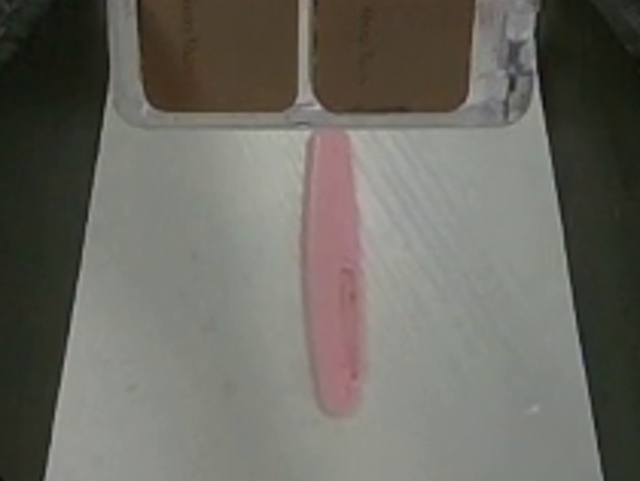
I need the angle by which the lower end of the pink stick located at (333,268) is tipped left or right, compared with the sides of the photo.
3° right
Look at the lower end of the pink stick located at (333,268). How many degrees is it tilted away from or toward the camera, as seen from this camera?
1° toward
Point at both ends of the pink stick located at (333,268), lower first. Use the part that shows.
(340,415) and (326,132)
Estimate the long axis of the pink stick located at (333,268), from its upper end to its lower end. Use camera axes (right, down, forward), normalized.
x=0.05, y=1.00, z=-0.04
